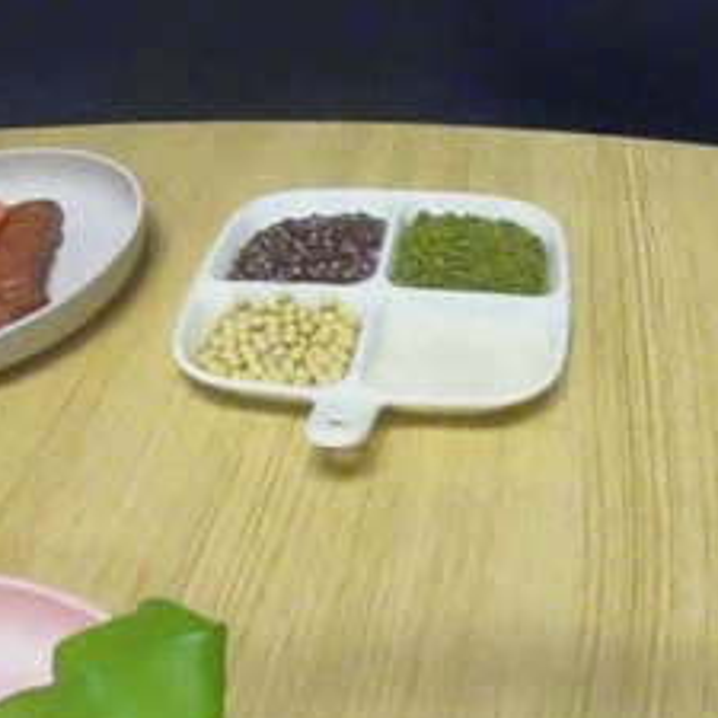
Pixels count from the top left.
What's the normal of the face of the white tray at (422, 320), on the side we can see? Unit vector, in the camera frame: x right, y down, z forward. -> x=-0.08, y=-0.75, z=-0.65
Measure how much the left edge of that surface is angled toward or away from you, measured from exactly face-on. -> Away from me by 4°.
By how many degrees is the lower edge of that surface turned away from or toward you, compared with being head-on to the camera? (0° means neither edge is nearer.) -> Toward me by 51°.
